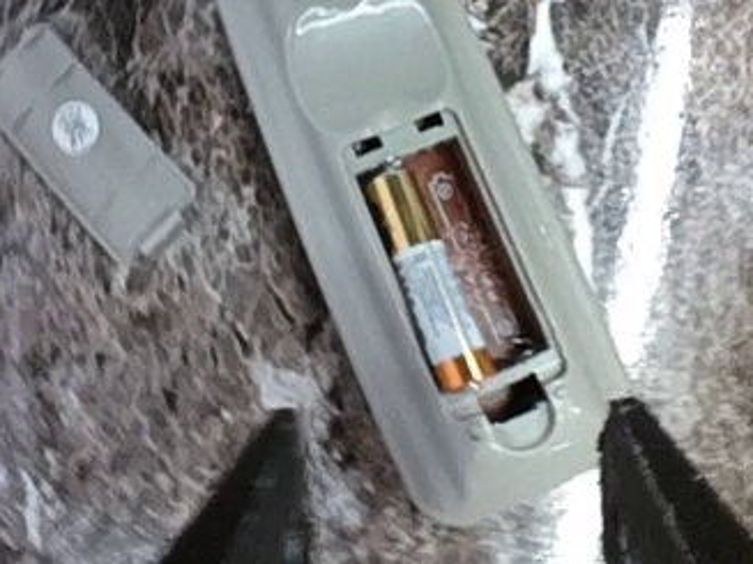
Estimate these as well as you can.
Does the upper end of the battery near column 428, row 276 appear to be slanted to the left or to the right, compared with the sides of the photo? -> To the left.
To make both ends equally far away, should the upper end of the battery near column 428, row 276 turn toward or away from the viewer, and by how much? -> Turn it toward the viewer by 2 degrees.
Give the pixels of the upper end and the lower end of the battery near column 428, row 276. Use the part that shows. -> column 384, row 166 and column 473, row 386
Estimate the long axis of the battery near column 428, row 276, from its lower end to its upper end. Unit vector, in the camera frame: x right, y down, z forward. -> (-0.35, -0.93, 0.04)
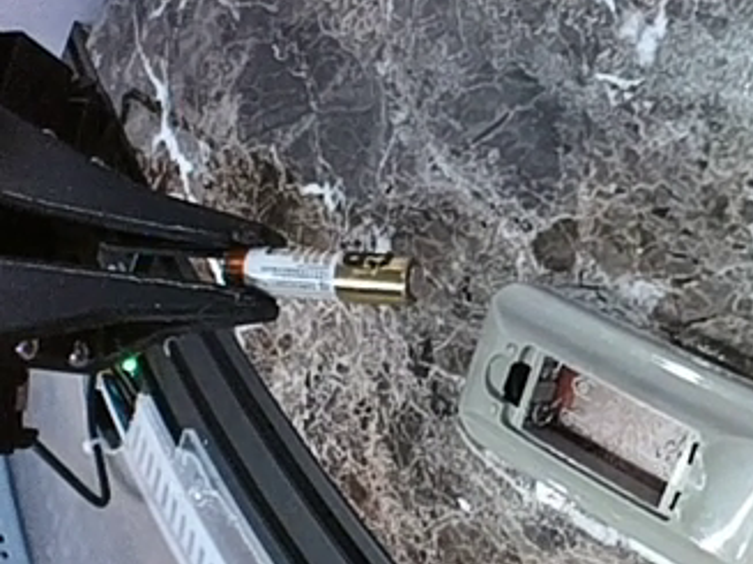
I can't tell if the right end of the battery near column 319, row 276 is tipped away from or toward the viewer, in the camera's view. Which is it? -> Toward the viewer.
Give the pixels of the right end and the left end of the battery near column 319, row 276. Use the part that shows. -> column 414, row 284 and column 224, row 267
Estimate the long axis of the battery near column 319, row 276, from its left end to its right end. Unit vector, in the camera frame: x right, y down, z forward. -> (0.90, 0.07, -0.42)
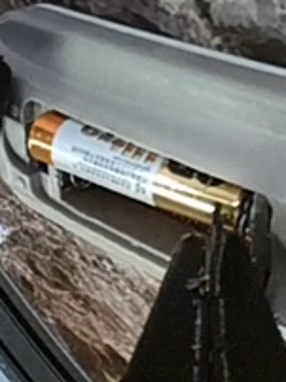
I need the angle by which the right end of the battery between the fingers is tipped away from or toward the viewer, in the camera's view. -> Toward the viewer by 29 degrees.
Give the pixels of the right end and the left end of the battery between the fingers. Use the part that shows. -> column 253, row 215 and column 29, row 131
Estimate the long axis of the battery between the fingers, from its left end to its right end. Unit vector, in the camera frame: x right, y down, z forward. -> (0.83, 0.32, -0.45)
